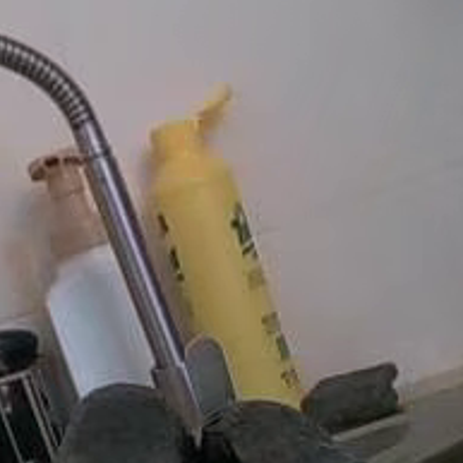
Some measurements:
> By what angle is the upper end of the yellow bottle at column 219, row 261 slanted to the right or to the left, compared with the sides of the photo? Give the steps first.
Ends: upper column 162, row 110; lower column 275, row 411
Result: 21 degrees to the left
